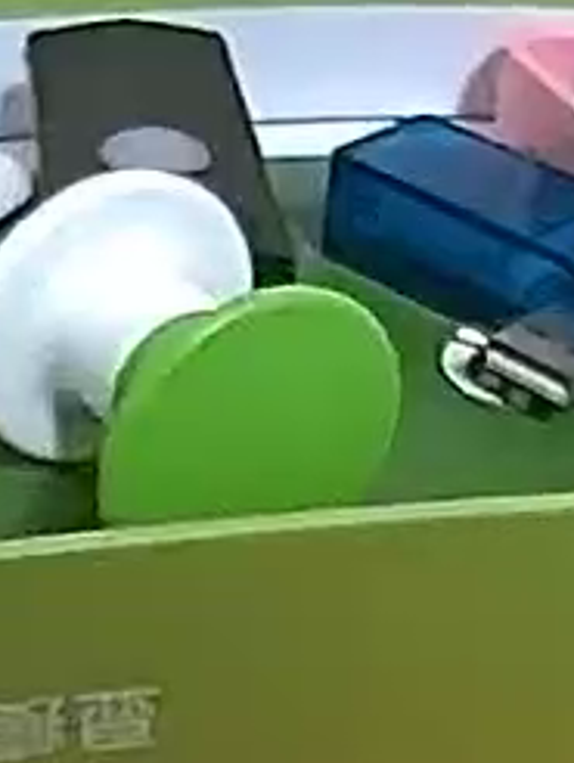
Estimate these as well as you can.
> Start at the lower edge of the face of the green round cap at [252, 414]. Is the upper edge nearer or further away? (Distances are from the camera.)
nearer
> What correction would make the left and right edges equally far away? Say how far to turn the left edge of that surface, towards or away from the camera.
turn it away from the camera by 35°
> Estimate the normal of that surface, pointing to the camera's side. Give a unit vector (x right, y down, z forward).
(0.54, 0.39, -0.75)
